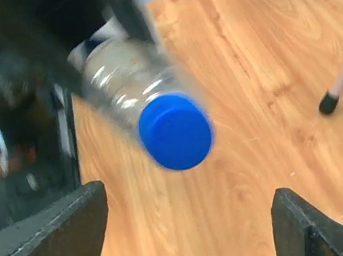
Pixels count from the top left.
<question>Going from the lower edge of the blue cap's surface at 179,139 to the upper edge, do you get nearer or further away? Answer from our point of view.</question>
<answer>Nearer</answer>
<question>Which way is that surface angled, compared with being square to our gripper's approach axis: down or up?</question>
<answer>Up</answer>
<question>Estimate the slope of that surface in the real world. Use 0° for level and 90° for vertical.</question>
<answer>57°</answer>
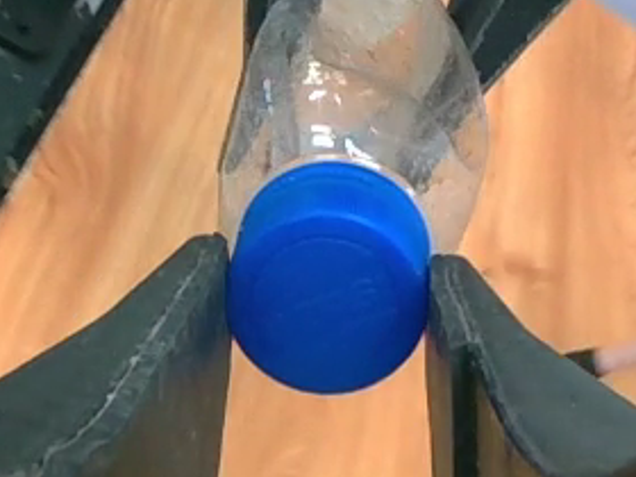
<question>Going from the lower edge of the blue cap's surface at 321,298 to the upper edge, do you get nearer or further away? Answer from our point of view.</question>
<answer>Nearer</answer>
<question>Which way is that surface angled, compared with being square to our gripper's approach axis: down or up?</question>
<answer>Up</answer>
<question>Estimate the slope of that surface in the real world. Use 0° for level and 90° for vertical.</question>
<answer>59°</answer>
